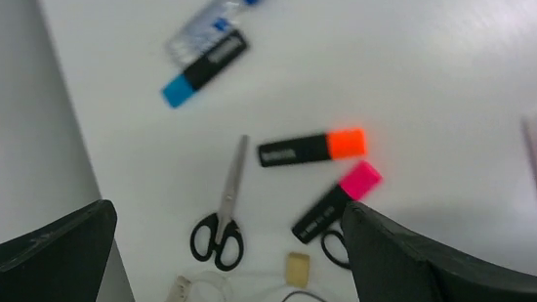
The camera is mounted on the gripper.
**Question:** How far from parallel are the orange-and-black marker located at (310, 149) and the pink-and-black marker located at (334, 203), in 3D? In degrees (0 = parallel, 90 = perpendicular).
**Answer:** 37°

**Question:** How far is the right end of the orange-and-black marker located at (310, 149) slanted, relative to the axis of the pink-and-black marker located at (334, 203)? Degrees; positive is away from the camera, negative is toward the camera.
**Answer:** 2

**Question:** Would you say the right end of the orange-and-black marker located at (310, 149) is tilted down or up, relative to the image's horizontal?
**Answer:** up

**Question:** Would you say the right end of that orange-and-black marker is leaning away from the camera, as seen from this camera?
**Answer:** no

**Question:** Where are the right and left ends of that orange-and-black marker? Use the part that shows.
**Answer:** (365, 141) and (258, 156)

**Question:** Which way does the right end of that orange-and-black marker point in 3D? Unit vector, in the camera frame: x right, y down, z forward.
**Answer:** (0.93, -0.14, -0.35)

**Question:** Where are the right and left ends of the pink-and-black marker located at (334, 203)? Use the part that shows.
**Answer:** (373, 167) and (297, 238)

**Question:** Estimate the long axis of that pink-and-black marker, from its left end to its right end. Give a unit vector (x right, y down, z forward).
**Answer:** (0.62, -0.70, -0.36)

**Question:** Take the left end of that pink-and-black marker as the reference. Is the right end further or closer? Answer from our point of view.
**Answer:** closer

